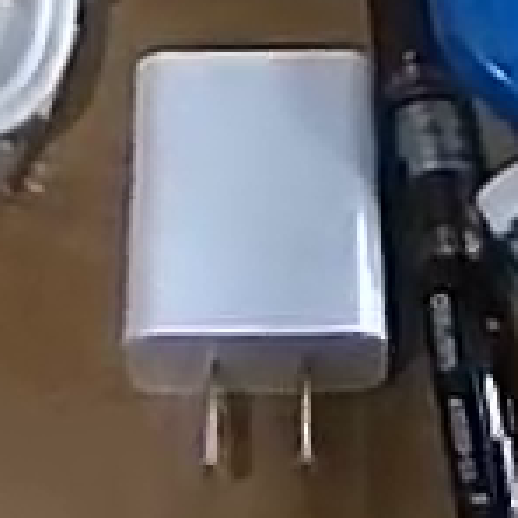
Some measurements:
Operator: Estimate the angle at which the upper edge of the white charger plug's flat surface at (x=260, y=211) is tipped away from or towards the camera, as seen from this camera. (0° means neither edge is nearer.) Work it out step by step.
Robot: Normal (right, down, forward): (-0.03, -0.40, -0.92)
Result: 25° away
